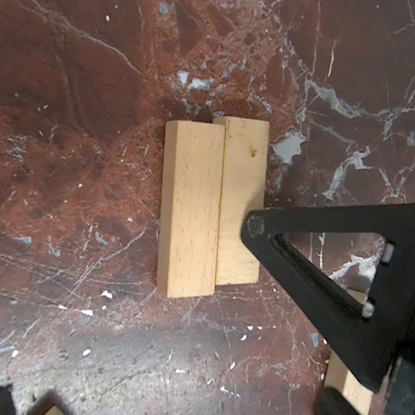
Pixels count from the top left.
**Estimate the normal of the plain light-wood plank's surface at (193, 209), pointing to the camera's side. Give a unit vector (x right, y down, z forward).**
x=0.46, y=0.11, z=-0.88

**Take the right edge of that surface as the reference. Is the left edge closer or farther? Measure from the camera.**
closer

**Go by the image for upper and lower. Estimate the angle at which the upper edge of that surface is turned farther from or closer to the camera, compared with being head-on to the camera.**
closer to the camera by 7 degrees

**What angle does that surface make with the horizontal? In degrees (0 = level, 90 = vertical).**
1 degree

